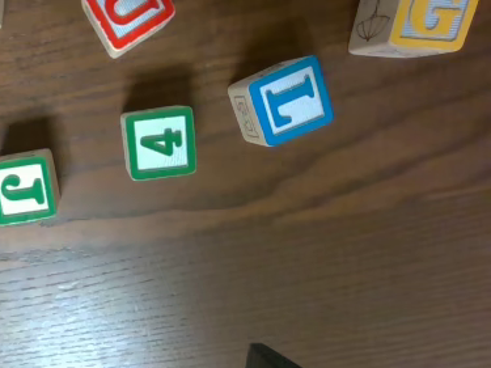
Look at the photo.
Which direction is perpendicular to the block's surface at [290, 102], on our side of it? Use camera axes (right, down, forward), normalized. x=0.32, y=0.16, z=-0.93
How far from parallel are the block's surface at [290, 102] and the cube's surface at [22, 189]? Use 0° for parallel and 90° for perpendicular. 1°.
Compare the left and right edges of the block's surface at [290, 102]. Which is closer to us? Left.
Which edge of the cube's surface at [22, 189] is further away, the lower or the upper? Lower.
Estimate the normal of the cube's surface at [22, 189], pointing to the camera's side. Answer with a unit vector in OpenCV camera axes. x=0.32, y=0.17, z=-0.93
